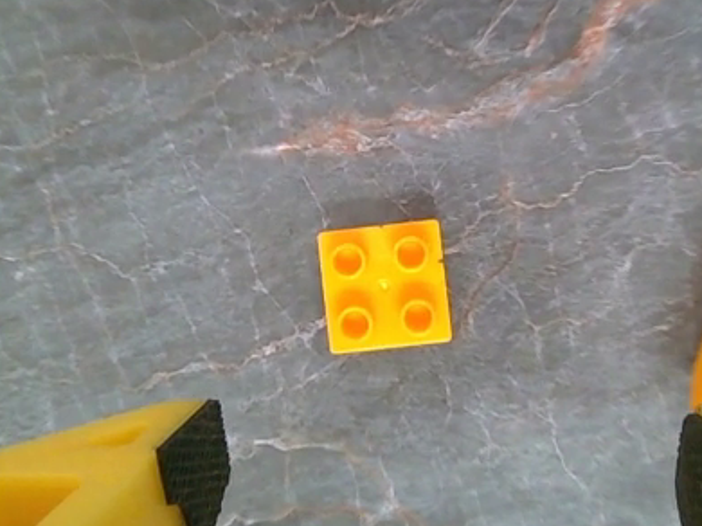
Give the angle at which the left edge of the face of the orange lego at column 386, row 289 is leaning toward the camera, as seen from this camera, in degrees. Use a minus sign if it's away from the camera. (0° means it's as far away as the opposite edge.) -5
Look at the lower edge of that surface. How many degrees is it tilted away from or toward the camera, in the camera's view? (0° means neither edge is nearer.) away from the camera by 7°
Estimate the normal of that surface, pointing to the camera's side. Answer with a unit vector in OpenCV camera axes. (-0.13, 0.08, -0.99)
